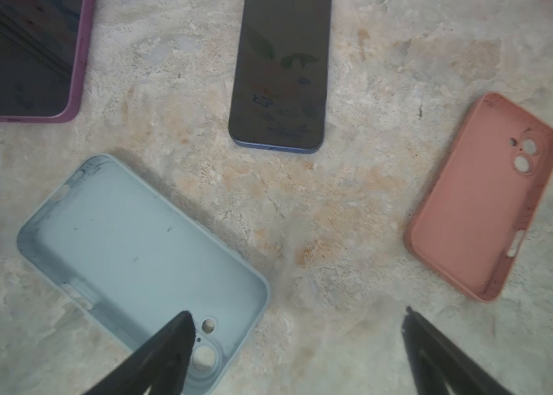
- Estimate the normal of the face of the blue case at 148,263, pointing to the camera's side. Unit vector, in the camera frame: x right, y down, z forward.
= x=-0.01, y=-0.18, z=-0.98
